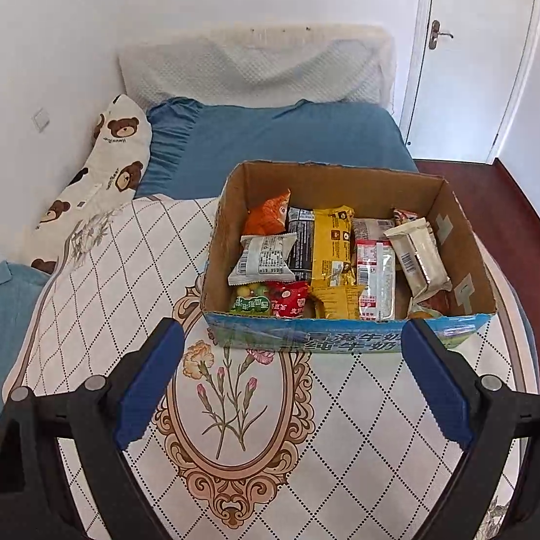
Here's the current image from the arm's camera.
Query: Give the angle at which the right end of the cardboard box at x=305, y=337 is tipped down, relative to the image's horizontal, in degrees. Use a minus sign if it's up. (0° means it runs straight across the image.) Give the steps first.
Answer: Ends: right x=406, y=338; left x=203, y=328
Result: 3
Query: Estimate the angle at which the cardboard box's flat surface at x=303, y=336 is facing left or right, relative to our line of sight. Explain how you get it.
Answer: Normal (right, down, forward): x=-0.08, y=0.84, z=-0.53
Result: Left by 4 deg
